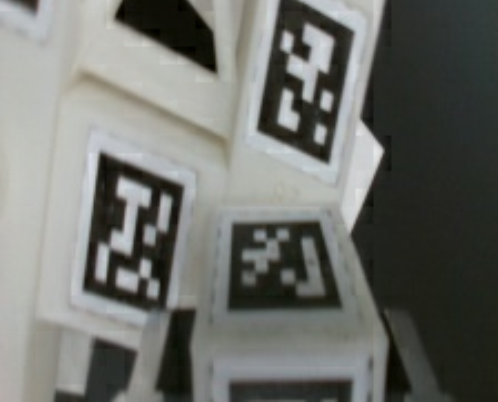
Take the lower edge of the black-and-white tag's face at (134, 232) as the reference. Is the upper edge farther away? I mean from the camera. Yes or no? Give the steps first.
Normal (right, down, forward): (0.13, 0.30, -0.95)
Result: No
